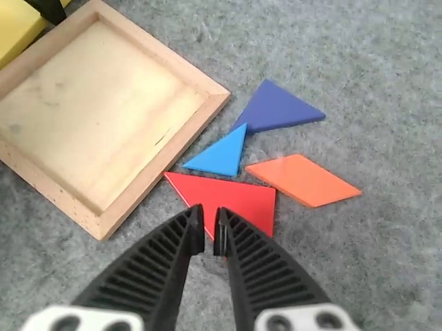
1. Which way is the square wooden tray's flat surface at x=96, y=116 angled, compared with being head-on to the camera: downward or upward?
Up.
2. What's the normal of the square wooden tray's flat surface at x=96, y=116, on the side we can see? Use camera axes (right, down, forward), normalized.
(0.06, -0.33, -0.94)
